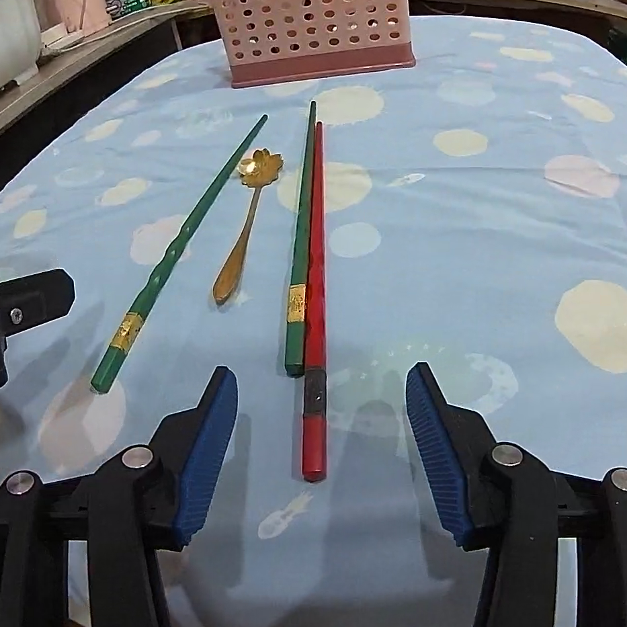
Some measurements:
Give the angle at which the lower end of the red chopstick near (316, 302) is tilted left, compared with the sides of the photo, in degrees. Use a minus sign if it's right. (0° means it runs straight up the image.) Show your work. Ends: lower (313, 481); upper (319, 121)
Result: 1
